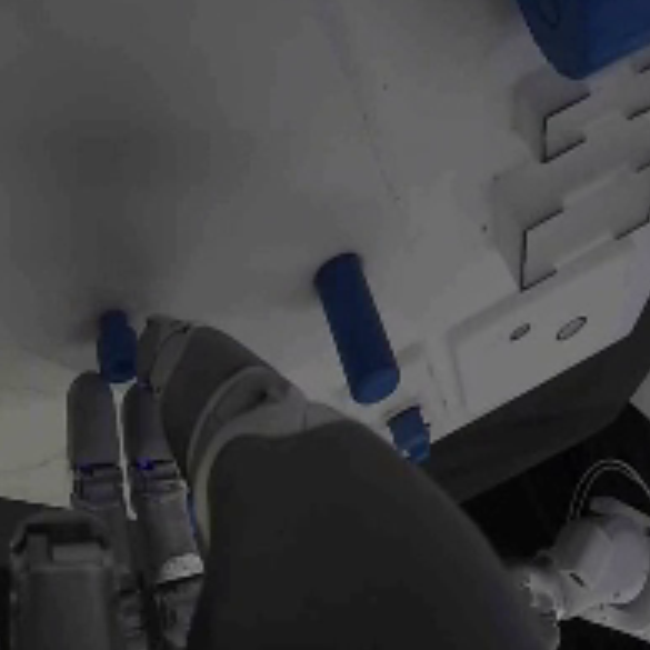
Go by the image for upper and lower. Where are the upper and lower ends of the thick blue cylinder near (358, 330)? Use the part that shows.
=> (331, 262) and (382, 399)
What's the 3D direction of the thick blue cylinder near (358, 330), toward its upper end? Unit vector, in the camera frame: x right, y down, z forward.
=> [-0.36, -0.82, 0.45]
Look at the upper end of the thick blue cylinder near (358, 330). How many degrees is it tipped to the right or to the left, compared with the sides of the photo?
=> To the left by 20 degrees.
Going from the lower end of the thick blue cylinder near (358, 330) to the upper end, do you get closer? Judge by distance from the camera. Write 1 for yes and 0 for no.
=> 0
